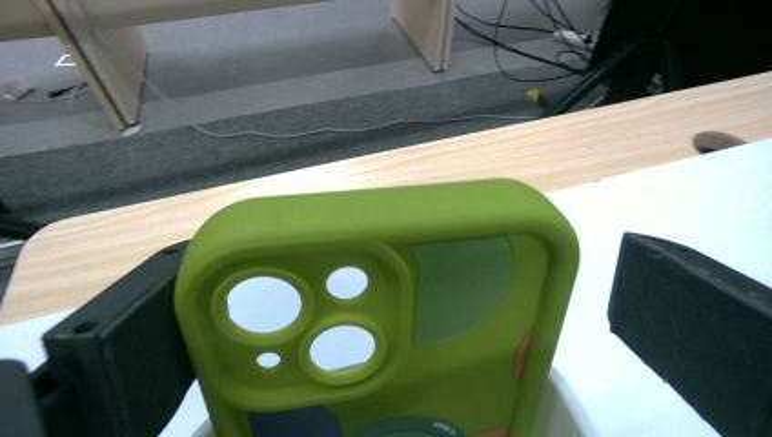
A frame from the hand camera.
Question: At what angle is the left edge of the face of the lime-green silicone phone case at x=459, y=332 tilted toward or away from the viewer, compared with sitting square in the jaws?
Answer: toward by 7 deg

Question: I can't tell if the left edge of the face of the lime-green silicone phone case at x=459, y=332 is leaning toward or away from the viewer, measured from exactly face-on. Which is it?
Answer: toward

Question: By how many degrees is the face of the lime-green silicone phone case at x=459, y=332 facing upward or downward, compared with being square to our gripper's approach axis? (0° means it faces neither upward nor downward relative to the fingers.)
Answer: down by 8 deg

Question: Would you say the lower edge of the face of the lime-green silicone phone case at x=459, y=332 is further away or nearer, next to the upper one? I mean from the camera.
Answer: further away

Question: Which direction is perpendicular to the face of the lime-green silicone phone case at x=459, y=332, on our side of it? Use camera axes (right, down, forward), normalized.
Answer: (0.12, 0.43, -0.90)

